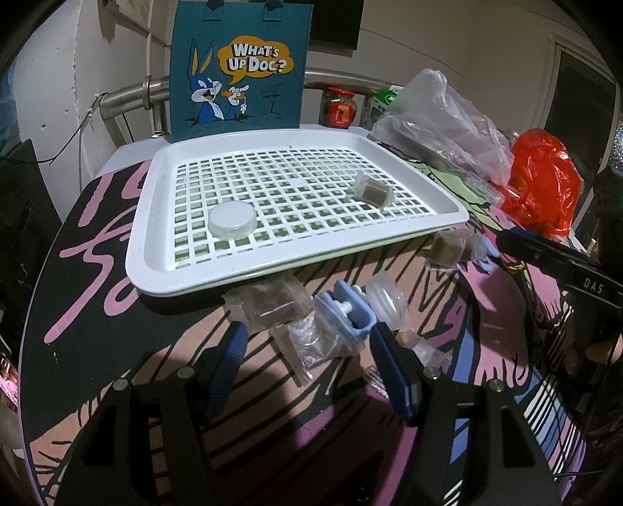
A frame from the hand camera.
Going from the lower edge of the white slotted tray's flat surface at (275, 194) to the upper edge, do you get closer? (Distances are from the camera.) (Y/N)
N
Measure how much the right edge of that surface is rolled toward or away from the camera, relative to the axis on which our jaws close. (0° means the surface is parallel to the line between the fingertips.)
away from the camera by 6 degrees
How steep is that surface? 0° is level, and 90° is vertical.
0 degrees
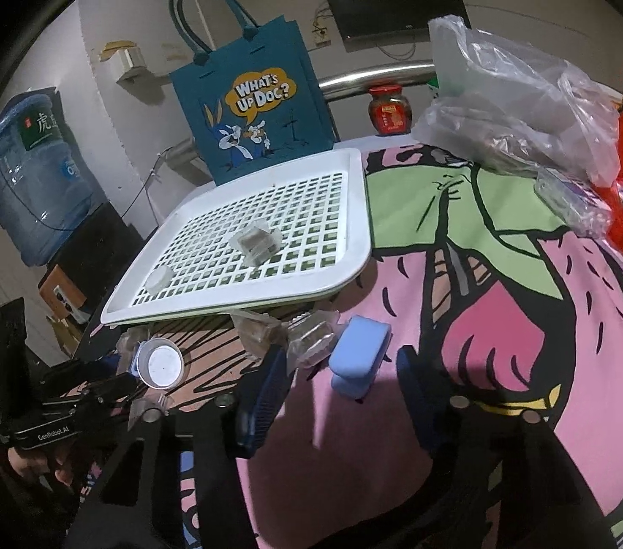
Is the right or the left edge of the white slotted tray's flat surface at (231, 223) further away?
the left edge
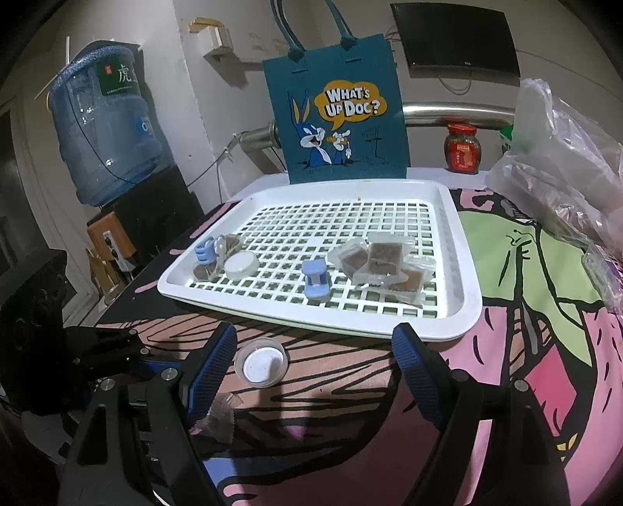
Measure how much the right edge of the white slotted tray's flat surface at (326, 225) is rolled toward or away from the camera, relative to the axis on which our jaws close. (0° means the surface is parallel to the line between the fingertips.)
toward the camera by 13 degrees
